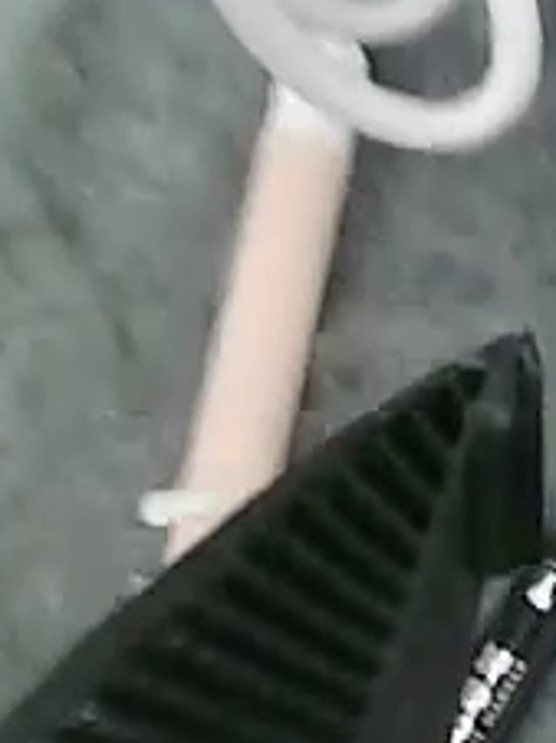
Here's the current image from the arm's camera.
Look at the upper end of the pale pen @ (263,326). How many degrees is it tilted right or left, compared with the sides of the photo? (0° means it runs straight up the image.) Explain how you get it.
Ends: upper (322,100); lower (200,567)
Result: 15 degrees right

